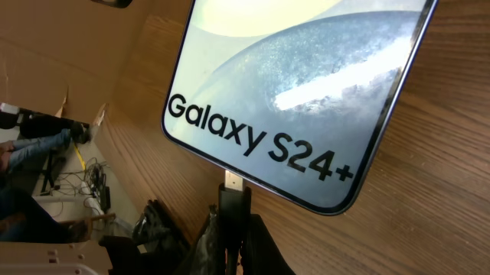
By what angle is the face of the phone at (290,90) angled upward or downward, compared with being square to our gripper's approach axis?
Upward by 26 degrees
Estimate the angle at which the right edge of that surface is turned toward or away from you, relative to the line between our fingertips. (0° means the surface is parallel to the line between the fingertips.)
Toward me by 25 degrees
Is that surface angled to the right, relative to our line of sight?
No
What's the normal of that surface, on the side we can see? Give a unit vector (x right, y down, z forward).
x=-0.42, y=-0.03, z=-0.91
